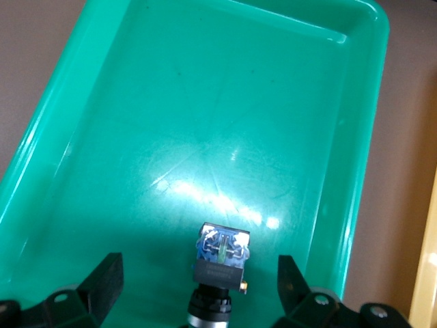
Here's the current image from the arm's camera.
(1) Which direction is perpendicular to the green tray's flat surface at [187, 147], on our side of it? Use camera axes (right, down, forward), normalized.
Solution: (0.05, -0.20, -0.98)
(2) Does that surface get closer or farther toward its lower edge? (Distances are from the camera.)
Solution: Closer
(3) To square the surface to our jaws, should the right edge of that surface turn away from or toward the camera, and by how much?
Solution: Turn it toward the camera by 3 degrees
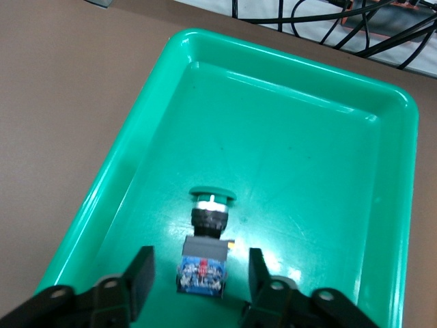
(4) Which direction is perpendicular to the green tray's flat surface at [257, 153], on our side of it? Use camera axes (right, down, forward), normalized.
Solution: (0.03, -0.34, -0.94)
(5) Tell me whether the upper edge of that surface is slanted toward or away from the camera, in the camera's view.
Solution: Away
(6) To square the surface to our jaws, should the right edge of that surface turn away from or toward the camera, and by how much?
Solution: Turn it toward the camera by 2 degrees
